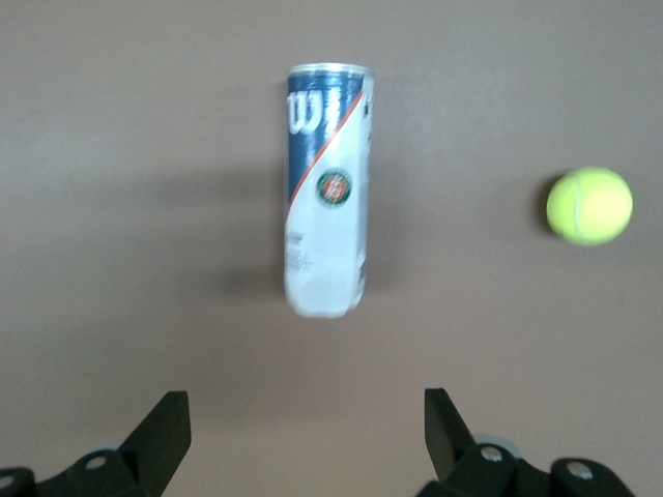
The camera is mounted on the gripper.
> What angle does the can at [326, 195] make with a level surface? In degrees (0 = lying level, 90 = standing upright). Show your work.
Ends: upper [327, 63]; lower [326, 316]
Axis, lower to upper (right, down, forward): [0.01, -0.97, -0.25]
Up: [-0.03, 0.24, -0.97]
Result: 0 degrees
